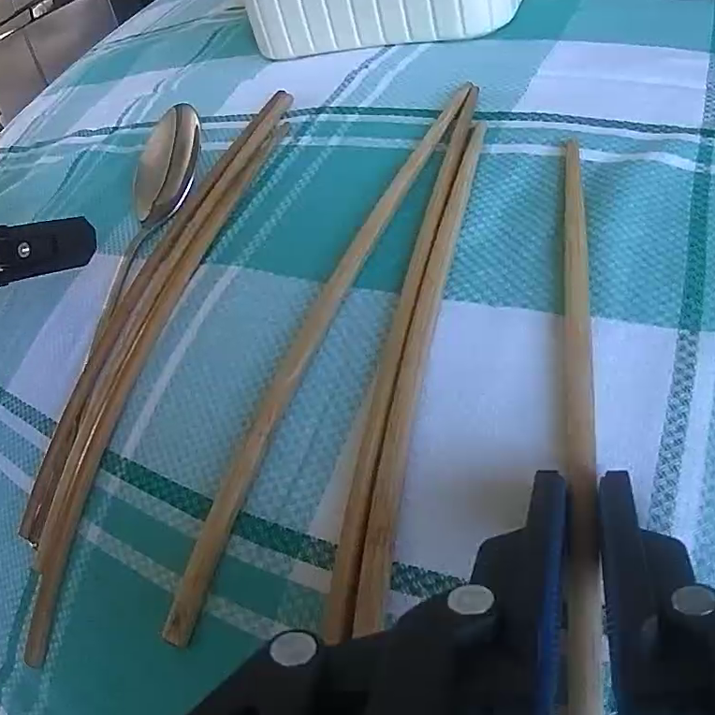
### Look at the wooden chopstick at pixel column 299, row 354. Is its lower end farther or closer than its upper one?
Closer.

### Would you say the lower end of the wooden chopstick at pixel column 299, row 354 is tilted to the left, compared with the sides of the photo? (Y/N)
Y

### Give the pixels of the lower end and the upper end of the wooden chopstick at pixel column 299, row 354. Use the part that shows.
column 174, row 645 and column 471, row 84

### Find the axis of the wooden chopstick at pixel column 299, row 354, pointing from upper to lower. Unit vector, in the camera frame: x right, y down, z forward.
(-0.41, 0.81, -0.42)

